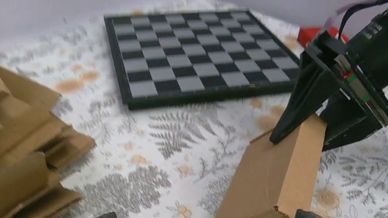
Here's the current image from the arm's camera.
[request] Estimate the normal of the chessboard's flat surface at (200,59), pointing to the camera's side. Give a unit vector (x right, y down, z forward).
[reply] (0.04, -0.82, -0.57)
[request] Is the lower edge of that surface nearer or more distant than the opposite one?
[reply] nearer
